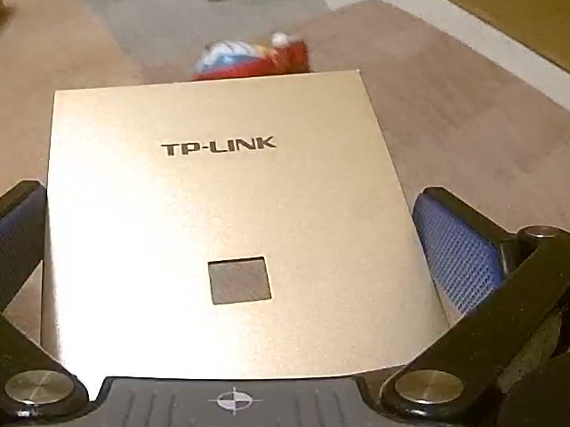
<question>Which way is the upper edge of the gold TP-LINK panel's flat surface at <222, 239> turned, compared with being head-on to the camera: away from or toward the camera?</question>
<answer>away</answer>
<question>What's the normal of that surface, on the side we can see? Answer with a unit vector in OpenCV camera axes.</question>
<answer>[0.07, -0.57, -0.82]</answer>
